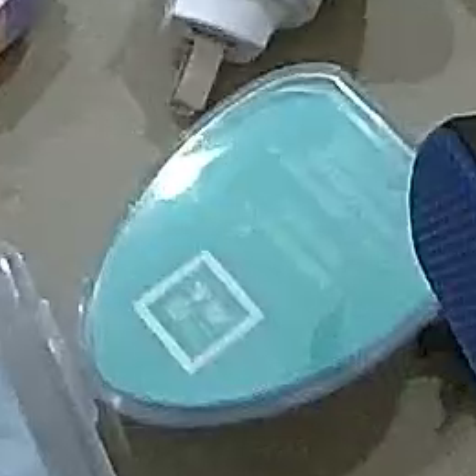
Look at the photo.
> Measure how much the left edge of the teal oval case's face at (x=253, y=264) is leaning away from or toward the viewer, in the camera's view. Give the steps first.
Normal (right, down, forward): (0.04, -0.23, -0.97)
Result: Toward the viewer by 3 deg
